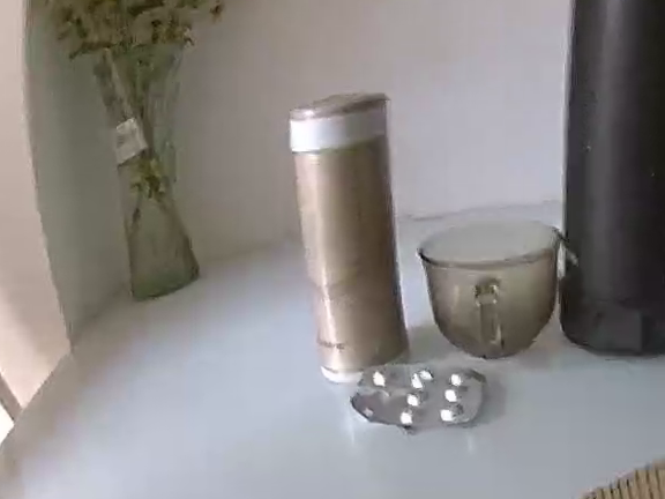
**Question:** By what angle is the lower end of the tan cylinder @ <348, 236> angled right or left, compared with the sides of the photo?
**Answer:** Right by 7 degrees

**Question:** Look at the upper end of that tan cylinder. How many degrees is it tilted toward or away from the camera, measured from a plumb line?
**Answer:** 0 degrees

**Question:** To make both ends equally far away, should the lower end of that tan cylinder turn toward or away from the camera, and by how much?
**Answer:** Turn it toward the camera by 15 degrees

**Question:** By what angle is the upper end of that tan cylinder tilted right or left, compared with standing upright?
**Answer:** Left by 1 degree

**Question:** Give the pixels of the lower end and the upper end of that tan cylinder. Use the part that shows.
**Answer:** <372, 375> and <335, 96>

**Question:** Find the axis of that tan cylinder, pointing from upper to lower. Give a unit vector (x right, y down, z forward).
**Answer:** [0.19, 0.95, 0.26]

